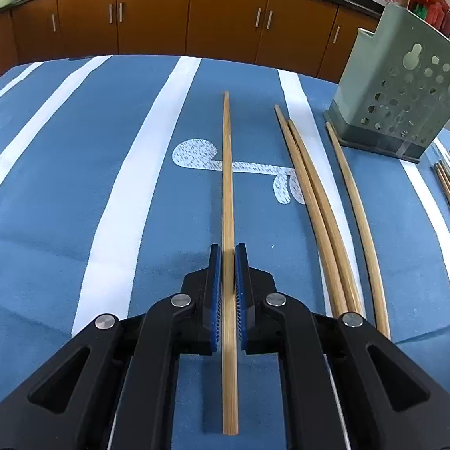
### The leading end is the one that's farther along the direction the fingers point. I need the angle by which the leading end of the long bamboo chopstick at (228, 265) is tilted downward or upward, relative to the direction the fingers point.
36° up

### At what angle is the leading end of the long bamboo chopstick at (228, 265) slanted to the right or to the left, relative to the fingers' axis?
1° left

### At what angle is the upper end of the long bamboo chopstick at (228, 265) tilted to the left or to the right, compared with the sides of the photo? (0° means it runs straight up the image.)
1° left

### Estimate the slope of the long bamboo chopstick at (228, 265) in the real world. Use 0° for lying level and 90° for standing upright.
0°

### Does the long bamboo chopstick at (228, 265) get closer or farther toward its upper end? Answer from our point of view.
farther

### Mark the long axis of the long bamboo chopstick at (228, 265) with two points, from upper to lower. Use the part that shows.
(226, 90) and (231, 435)

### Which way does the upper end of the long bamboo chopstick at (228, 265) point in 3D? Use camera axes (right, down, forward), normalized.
[-0.01, -0.86, 0.51]

